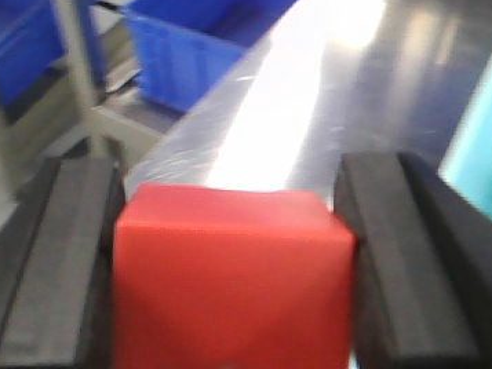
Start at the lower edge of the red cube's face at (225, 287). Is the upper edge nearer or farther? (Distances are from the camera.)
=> nearer
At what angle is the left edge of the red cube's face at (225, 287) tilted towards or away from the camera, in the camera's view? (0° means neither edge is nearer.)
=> towards by 4 deg
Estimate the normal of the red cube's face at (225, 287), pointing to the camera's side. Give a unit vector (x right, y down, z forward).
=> x=0.09, y=0.41, z=-0.91
